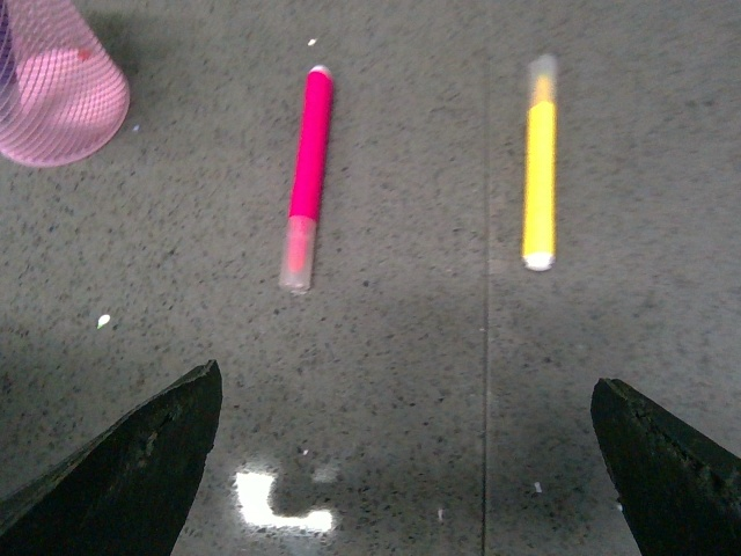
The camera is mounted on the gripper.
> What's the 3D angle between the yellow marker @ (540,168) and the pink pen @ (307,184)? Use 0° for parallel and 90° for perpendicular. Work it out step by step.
Ends: upper (544,55); lower (536,270)
Axis, lower to upper (right, down, forward): (0.16, -0.92, 0.36)
Other ends: upper (323,66); lower (293,292)
Other axis, lower to upper: (0.07, -0.94, 0.34)
Result: 6 degrees
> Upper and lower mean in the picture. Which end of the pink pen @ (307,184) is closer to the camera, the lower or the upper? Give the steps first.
Ends: lower (293,292); upper (323,66)
Axis, upper to lower (right, down, forward): (-0.07, 0.94, -0.34)
Result: lower
